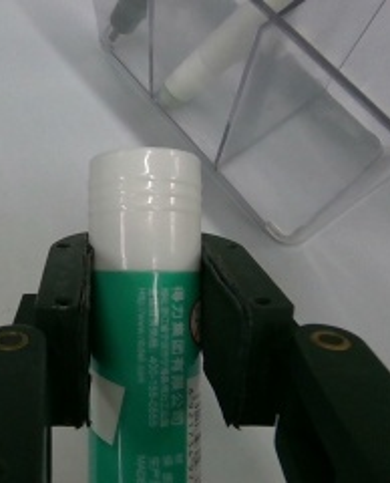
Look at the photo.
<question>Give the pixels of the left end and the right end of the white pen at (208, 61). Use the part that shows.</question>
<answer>(159, 103) and (263, 14)</answer>
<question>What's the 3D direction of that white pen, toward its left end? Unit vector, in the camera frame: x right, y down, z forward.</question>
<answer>(-0.31, -0.11, 0.94)</answer>
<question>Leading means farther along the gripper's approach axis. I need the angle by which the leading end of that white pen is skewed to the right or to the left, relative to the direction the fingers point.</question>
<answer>6° left</answer>
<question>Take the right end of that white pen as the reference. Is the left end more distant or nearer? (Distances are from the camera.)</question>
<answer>more distant</answer>
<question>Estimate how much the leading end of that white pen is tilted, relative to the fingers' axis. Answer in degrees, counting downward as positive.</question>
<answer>12</answer>
